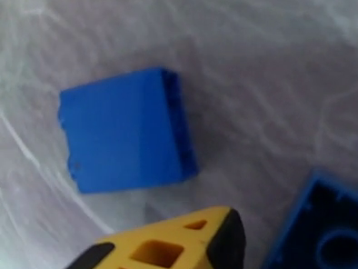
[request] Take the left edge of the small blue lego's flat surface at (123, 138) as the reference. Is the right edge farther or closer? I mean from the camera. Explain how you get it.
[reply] Normal (right, down, forward): [-0.36, 0.07, -0.93]
Result: Closer.
